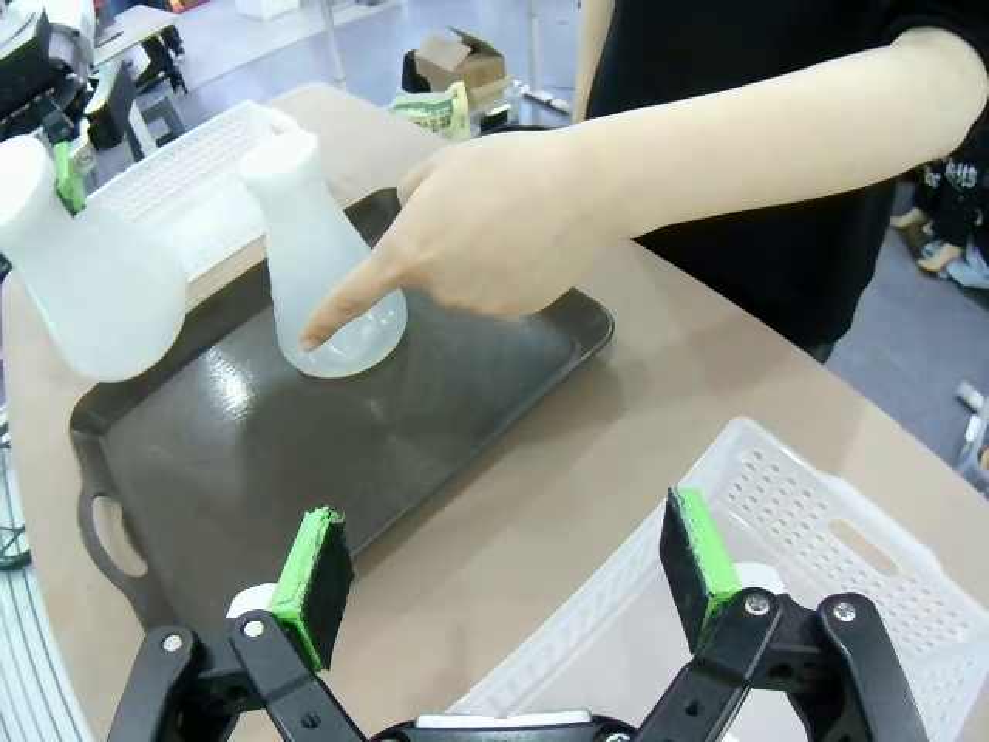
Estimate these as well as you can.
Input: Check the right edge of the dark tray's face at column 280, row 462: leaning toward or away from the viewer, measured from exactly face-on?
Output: Toward
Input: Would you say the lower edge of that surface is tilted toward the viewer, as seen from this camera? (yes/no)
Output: Yes
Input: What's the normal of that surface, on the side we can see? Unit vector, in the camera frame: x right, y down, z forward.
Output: x=-0.07, y=-0.60, z=-0.80
